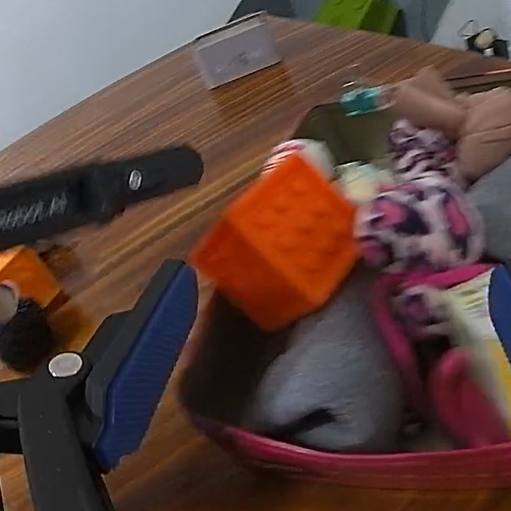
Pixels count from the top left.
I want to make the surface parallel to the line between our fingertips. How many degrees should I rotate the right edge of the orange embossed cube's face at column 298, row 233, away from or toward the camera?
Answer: turn it 27 degrees toward the camera
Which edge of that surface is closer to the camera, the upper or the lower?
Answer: the lower edge
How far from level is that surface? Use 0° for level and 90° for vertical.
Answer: 50 degrees
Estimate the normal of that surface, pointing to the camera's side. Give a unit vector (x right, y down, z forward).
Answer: (0.31, -0.31, -0.90)
